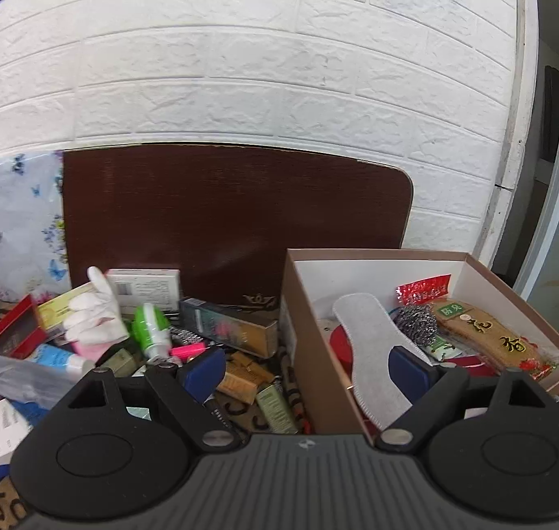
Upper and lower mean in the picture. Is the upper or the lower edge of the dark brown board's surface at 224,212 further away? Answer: lower
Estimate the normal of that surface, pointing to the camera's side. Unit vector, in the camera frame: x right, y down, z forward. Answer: [0.08, 0.44, -0.90]
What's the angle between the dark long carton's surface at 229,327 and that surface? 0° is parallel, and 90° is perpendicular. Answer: 38 deg
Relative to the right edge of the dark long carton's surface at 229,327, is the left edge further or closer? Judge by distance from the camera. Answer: further
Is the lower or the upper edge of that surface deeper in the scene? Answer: lower
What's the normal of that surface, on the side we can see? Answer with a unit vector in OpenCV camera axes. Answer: [-0.53, 0.24, -0.81]
